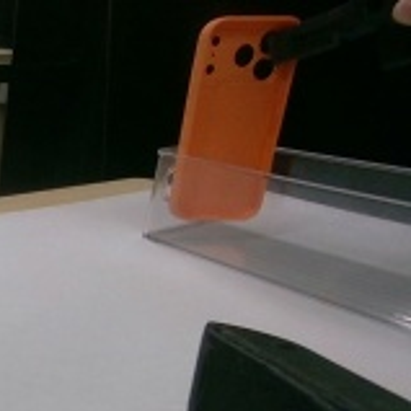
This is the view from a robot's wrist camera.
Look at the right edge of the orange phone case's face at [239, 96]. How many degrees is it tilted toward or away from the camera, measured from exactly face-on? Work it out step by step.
Normal (right, down, forward): (0.40, 0.20, -0.90)
Result: Away from the camera by 26°.

